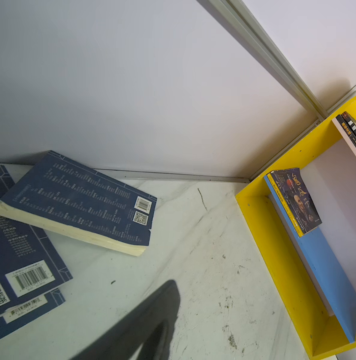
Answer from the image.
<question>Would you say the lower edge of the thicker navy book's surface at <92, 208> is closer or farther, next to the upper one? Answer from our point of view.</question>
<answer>closer</answer>
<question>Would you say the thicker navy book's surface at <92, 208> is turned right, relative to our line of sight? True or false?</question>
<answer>true</answer>
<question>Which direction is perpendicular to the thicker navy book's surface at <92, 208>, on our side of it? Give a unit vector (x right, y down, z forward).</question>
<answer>[0.58, -0.64, -0.51]</answer>
